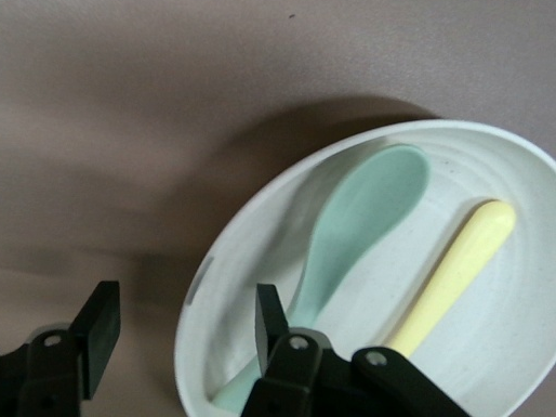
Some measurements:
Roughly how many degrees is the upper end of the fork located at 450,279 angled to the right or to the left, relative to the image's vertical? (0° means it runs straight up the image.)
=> 37 degrees right
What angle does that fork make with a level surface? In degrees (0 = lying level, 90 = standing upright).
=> 1 degree
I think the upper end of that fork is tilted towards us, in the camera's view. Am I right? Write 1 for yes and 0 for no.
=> 1
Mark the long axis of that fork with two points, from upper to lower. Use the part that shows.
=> 507,203 and 395,352
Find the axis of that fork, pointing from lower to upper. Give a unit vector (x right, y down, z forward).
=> [0.51, -0.83, -0.24]
